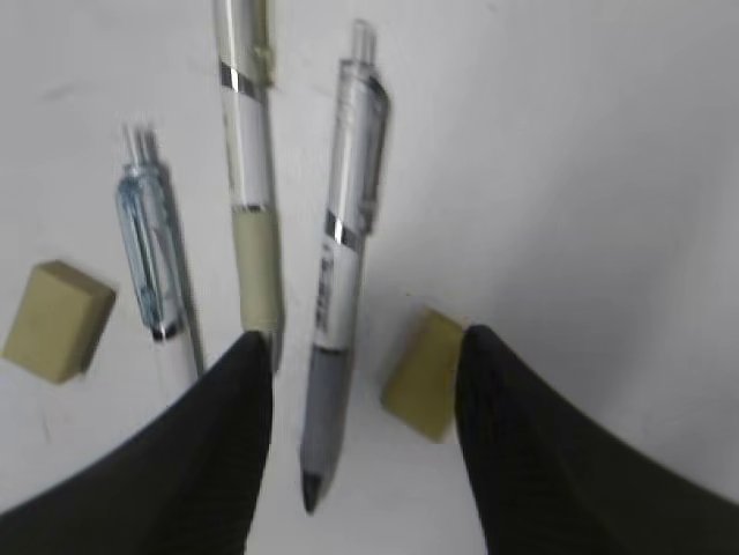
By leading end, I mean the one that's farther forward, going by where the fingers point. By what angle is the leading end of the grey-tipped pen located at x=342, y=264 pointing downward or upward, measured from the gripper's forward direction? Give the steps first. Ends: upper x=370, y=21; lower x=313, y=513
Axis, lower to upper (right, down, forward): (0.12, -0.98, -0.18)
Fingers: (-0.02, -0.45, 0.89)
Result: up by 74 deg
